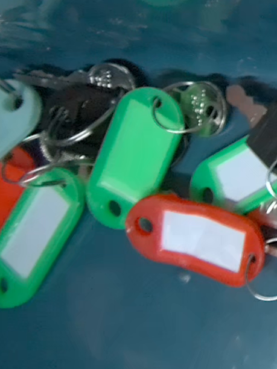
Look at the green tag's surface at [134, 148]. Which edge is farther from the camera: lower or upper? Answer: Lower.
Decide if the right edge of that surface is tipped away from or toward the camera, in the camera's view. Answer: Toward.
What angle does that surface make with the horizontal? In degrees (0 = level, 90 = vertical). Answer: 8 deg.
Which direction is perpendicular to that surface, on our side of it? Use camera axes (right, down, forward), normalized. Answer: (-0.65, 0.22, -0.73)
